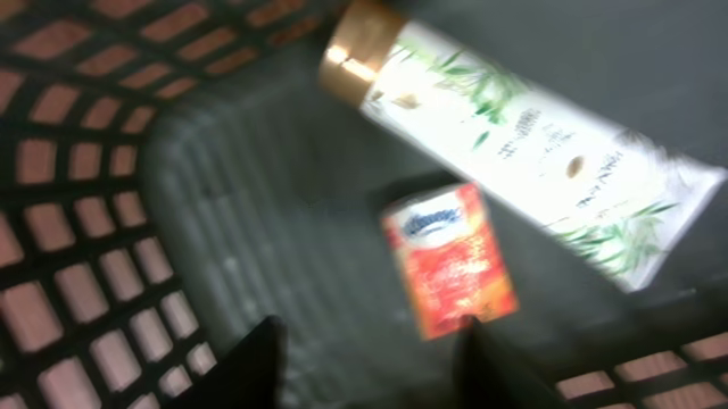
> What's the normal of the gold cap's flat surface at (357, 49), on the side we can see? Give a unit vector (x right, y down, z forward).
[-0.02, 0.18, -0.98]
